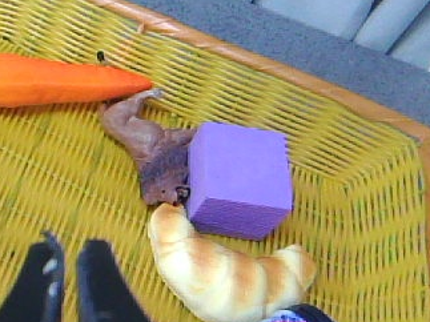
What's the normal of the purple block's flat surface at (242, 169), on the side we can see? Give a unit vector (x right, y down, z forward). (0.31, -0.49, -0.82)
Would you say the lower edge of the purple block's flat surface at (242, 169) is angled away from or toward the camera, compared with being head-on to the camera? Toward the camera
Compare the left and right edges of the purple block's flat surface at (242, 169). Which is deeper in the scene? The right edge
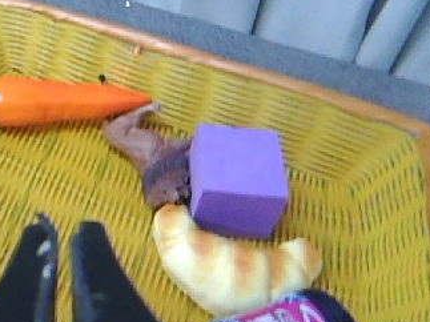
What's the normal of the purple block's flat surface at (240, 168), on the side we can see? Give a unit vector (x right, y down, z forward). (0.21, -0.62, -0.76)
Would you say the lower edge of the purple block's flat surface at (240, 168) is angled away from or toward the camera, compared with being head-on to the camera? Toward the camera
